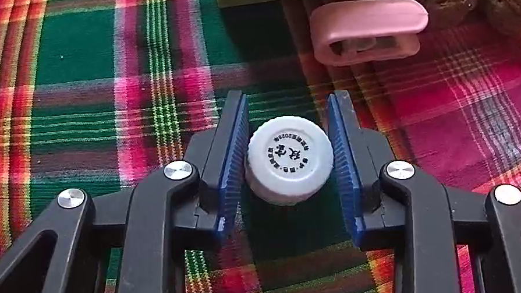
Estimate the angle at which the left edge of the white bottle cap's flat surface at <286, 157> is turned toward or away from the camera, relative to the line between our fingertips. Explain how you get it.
Normal (right, down, forward): x=0.02, y=-0.26, z=-0.97
Line between the fingertips: x=1.00, y=0.01, z=-0.06
Result: 4 degrees toward the camera
